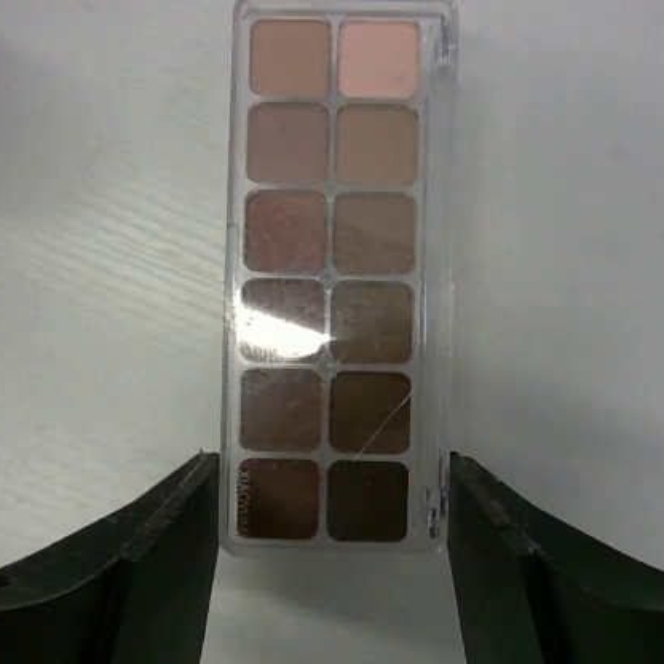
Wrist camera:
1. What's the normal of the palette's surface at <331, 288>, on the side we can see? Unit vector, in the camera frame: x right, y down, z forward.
[0.04, -0.04, -1.00]
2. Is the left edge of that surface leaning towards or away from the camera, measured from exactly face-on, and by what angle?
2 degrees towards the camera
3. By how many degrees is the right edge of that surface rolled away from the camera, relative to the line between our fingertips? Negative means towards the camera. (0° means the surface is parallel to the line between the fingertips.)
3
